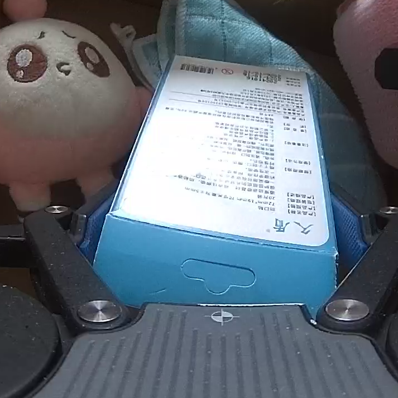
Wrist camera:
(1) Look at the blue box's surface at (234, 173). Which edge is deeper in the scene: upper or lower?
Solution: upper
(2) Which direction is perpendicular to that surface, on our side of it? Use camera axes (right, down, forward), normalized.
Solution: (0.03, -0.68, -0.73)
